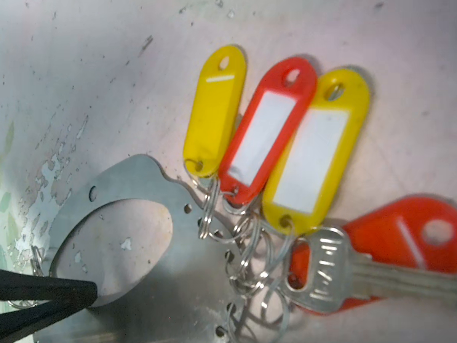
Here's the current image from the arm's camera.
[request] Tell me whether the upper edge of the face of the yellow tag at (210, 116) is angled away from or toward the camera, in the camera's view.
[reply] Away.
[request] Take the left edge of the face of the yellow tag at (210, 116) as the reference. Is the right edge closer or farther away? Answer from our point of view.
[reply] Closer.
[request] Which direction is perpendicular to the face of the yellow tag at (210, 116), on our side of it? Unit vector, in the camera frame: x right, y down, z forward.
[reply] x=-0.50, y=-0.28, z=-0.82
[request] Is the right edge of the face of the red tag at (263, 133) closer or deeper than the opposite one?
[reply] Closer.
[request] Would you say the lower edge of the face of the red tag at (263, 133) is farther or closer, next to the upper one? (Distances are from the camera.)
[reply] Closer.
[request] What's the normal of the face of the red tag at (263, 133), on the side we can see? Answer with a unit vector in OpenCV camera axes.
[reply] x=-0.57, y=-0.28, z=-0.77
